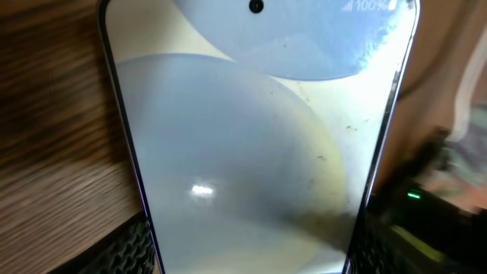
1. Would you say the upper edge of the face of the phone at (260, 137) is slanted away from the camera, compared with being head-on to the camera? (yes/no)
No
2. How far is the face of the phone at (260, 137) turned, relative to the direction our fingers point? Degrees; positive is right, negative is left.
-2
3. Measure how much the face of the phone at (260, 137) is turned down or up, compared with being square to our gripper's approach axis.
2° up
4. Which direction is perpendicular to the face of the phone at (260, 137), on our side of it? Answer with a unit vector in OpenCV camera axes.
[-0.04, 0.41, -0.91]
